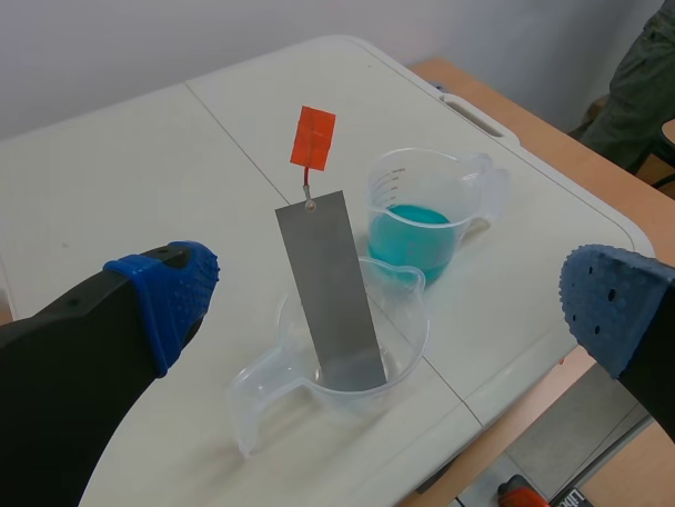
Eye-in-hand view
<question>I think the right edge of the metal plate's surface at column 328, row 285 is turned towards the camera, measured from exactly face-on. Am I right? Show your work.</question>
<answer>Normal (right, down, forward): x=0.36, y=0.27, z=-0.89
Result: no</answer>
